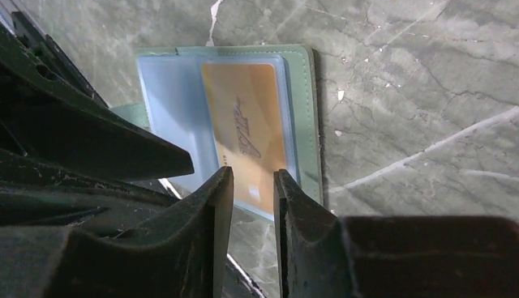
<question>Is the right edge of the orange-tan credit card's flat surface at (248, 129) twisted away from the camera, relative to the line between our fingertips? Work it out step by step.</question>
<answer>Normal (right, down, forward): (-0.66, 0.37, -0.65)
Line between the fingertips: (1.00, 0.01, -0.02)
Result: No</answer>
